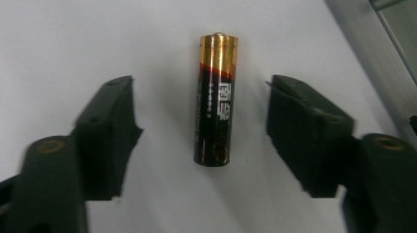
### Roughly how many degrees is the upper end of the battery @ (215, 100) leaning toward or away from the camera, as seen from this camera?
toward the camera by 5°

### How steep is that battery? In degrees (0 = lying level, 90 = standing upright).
0°

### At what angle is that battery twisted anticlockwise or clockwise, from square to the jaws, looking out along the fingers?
clockwise by 4°

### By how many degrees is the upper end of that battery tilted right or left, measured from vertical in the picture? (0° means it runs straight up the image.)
right by 5°

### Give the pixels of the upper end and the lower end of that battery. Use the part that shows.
(221, 33) and (209, 166)

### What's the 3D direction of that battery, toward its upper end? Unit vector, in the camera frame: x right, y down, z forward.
[0.09, -0.99, -0.15]

